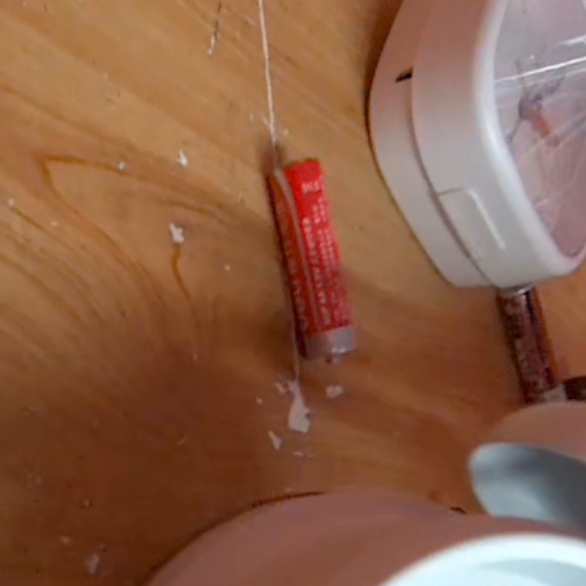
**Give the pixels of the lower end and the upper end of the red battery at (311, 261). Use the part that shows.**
(331, 362) and (290, 157)

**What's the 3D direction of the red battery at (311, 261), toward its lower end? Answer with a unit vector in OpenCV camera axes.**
(0.23, 0.97, -0.05)

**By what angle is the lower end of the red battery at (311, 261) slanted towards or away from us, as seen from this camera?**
Towards us by 4°

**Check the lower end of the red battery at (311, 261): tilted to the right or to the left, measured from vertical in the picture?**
To the right

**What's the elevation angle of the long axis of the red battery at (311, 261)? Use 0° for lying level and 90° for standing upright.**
0°

